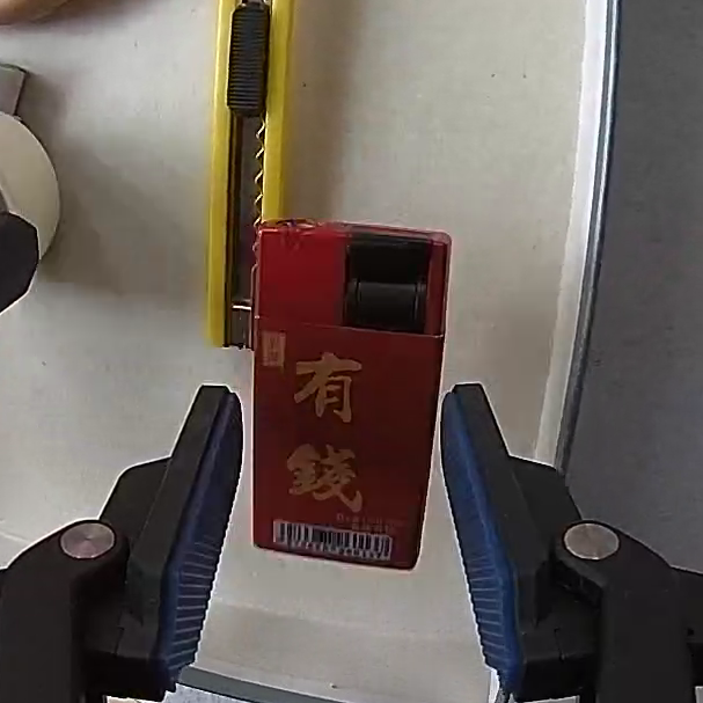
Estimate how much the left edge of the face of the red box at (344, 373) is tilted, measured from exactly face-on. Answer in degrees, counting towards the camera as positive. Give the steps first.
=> Normal (right, down, forward): x=-0.08, y=0.28, z=-0.96
Result: -6
